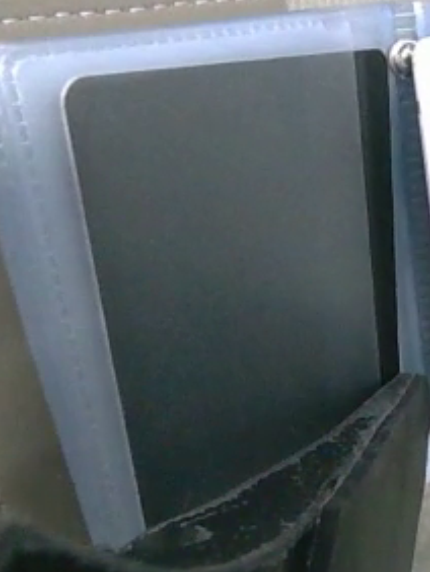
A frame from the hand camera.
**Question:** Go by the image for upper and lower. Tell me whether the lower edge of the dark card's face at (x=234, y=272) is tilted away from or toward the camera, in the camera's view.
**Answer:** Away.

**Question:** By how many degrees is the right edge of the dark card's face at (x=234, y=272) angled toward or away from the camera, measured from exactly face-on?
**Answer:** 22° away.

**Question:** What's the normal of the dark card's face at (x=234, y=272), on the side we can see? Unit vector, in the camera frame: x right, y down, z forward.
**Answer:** (0.34, 0.25, -0.91)

